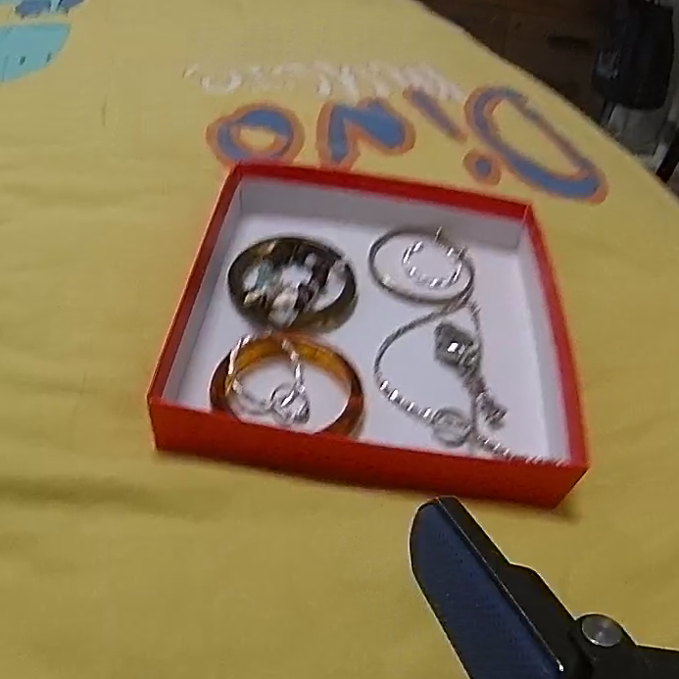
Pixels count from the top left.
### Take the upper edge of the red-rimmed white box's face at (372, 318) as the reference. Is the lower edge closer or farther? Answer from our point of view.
closer

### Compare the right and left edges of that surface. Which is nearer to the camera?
the left edge

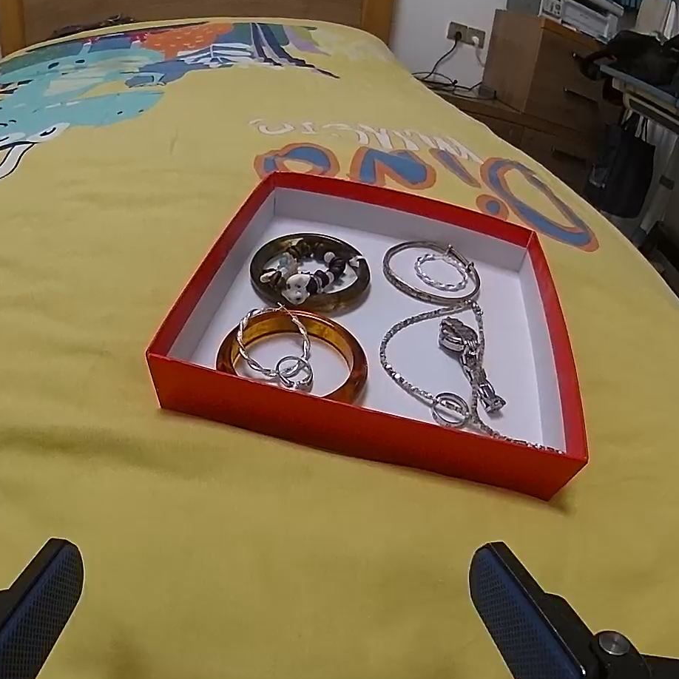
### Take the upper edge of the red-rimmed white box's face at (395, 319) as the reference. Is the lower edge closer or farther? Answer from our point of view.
closer

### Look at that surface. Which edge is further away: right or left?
the right edge

